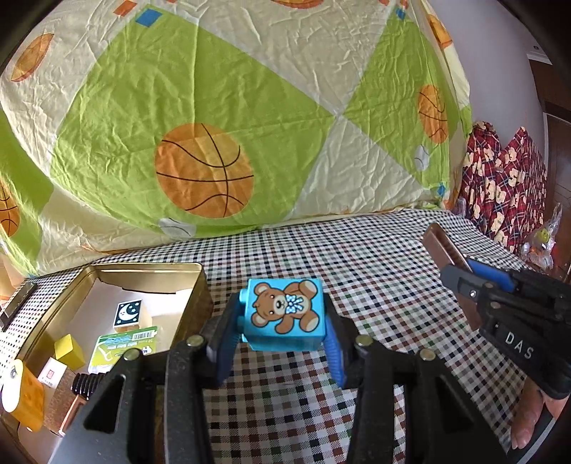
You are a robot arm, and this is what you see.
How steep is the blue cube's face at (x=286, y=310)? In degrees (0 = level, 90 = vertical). 21°
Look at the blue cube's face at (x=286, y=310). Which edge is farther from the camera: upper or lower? upper
